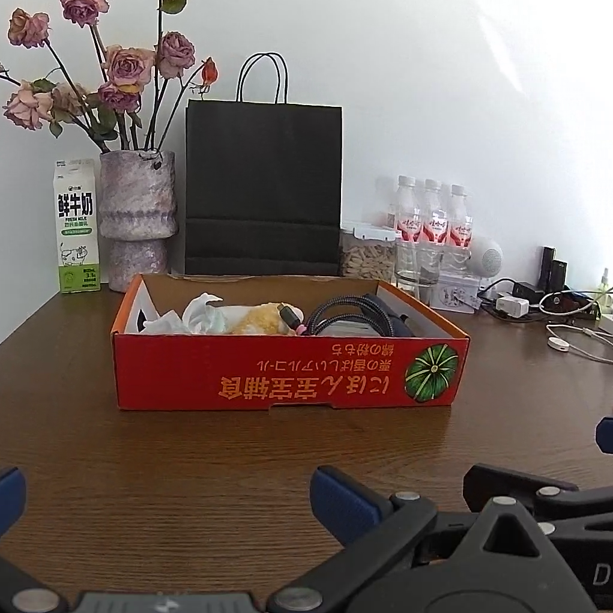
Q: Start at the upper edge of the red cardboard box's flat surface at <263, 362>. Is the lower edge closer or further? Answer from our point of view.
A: further
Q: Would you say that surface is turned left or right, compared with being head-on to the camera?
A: right
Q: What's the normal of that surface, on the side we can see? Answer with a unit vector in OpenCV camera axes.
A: x=0.25, y=0.34, z=-0.91
